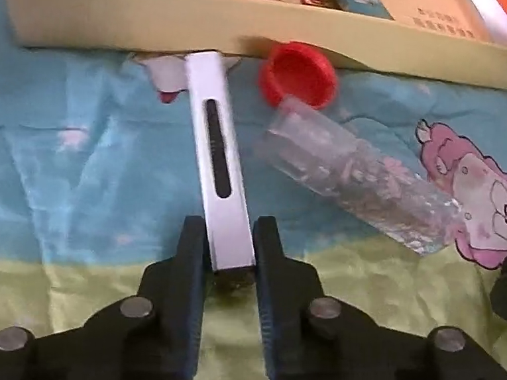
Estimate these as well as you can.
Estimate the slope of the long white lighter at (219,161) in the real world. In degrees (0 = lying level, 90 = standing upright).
0°
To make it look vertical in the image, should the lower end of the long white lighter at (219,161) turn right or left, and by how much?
turn it left by 7°
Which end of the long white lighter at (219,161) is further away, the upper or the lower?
upper
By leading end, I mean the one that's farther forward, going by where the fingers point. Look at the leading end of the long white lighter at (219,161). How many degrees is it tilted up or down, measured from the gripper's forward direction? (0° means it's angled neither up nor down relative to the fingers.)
up by 42°
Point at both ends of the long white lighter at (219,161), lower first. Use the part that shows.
(233,270) and (206,51)
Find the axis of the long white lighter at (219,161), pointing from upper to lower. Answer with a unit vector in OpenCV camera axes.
(0.15, 0.91, -0.39)
